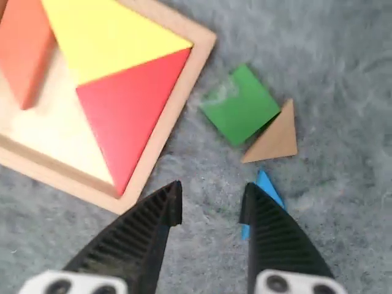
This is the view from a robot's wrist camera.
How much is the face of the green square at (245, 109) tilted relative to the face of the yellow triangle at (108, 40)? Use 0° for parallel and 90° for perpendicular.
2 deg
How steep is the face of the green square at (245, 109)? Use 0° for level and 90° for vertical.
1 deg
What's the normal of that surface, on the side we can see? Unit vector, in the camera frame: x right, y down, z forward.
(0.02, 0.25, -0.97)
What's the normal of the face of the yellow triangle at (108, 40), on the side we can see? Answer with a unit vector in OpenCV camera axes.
(0.00, 0.22, -0.97)
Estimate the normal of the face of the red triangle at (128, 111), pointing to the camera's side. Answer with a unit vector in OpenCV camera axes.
(0.02, 0.24, -0.97)
